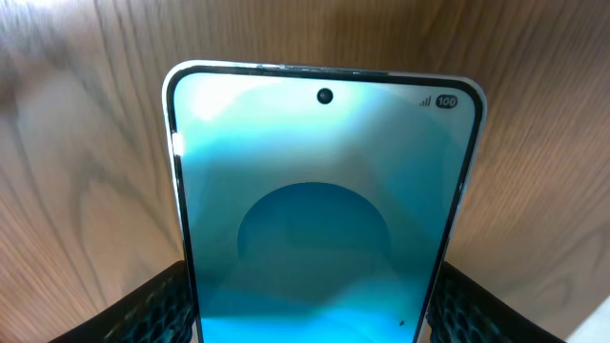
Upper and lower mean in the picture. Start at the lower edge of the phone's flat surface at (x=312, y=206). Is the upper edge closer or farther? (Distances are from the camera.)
closer

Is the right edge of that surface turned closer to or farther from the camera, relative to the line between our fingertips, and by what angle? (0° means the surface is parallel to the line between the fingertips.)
1° closer to the camera

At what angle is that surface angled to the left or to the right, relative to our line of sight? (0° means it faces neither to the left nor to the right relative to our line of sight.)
0°

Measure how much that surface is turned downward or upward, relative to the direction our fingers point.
7° upward

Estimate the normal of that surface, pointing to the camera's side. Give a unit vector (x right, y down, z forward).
x=-0.02, y=0.33, z=-0.94

